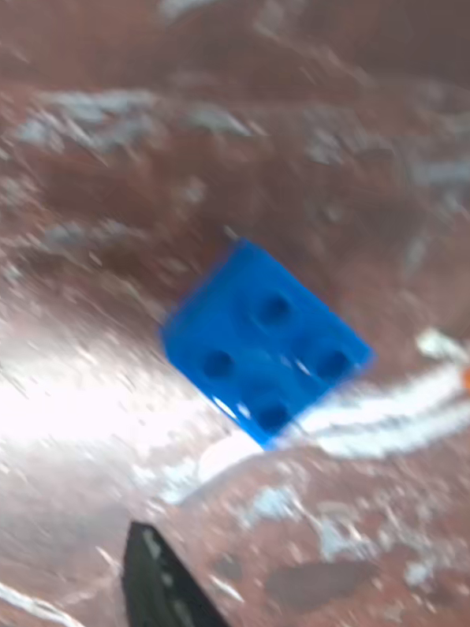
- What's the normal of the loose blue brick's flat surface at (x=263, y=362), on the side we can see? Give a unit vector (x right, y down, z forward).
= (0.15, 0.17, -0.97)
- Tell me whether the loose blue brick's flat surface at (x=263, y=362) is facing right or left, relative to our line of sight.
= Right.
